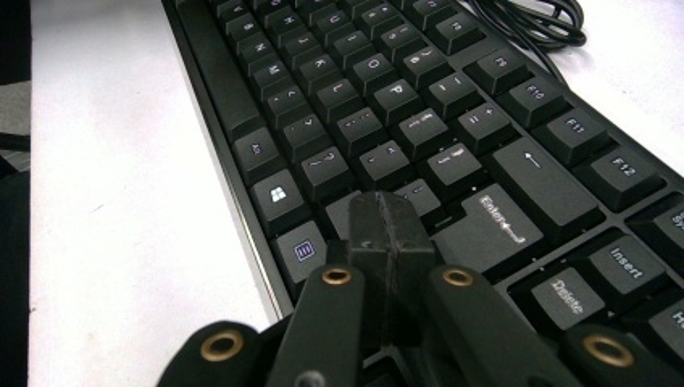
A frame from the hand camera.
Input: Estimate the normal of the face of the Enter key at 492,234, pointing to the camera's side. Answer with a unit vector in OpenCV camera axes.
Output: [-0.18, -0.47, -0.86]
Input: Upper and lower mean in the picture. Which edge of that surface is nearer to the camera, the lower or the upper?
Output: The lower edge
